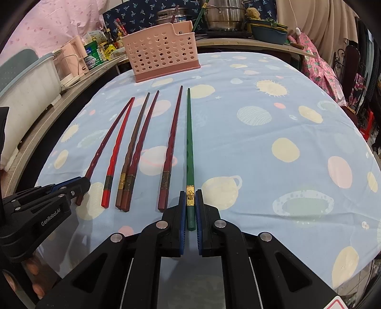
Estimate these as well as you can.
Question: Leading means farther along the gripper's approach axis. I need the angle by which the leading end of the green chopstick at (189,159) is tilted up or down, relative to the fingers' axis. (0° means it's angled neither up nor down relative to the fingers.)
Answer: up by 36 degrees

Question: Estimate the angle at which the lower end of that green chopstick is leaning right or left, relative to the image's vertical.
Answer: right by 1 degree

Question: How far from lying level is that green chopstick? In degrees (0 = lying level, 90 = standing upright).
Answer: 1 degree

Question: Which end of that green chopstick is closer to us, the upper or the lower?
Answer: lower

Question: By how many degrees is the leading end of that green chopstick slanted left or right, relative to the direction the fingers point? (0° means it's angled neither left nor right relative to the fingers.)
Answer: left by 2 degrees

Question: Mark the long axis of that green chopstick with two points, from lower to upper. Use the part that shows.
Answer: (191,231) and (188,88)

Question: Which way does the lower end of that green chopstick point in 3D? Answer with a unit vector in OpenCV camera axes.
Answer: x=0.02, y=0.76, z=-0.65

